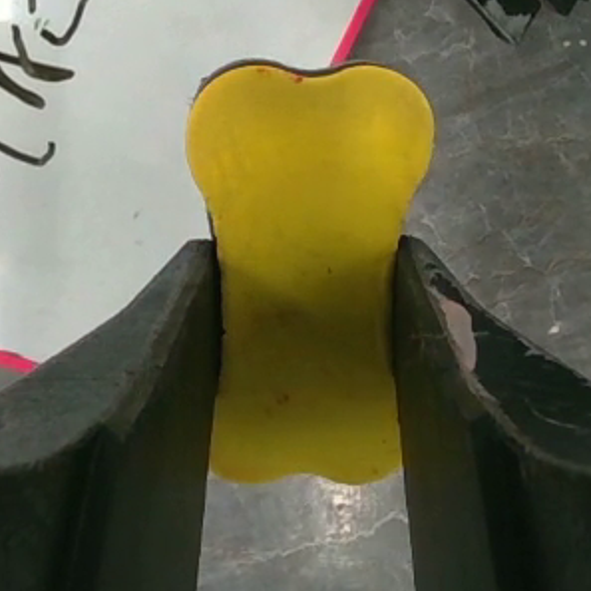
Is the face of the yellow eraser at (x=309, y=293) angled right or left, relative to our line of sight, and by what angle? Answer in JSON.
{"direction": "right", "degrees": 2}
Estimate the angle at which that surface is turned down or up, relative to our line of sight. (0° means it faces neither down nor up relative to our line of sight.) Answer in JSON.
{"direction": "down", "degrees": 24}
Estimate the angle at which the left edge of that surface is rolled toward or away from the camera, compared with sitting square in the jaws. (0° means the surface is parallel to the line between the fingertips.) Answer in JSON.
{"direction": "toward", "degrees": 2}
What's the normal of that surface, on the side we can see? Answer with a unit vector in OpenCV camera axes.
x=0.01, y=0.42, z=-0.91
